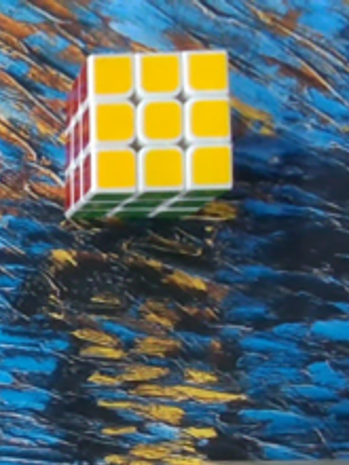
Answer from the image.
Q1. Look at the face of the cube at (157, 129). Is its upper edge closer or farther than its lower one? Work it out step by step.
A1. Normal (right, down, forward): [0.27, -0.18, -0.95]
Result: Farther

